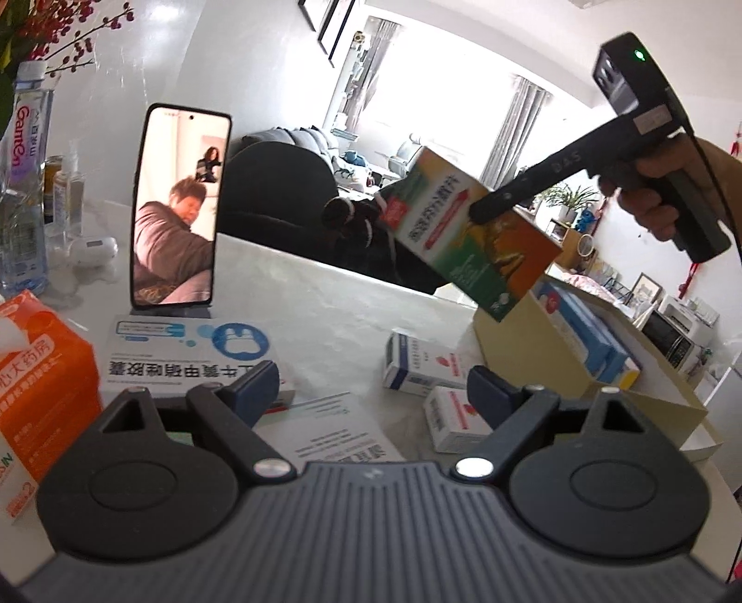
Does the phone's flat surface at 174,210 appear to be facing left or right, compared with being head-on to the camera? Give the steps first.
Normal (right, down, forward): (0.70, 0.29, -0.65)
Result: Right.
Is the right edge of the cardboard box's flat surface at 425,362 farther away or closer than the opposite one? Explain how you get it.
Normal (right, down, forward): (0.30, -0.82, -0.48)
Result: Farther away.
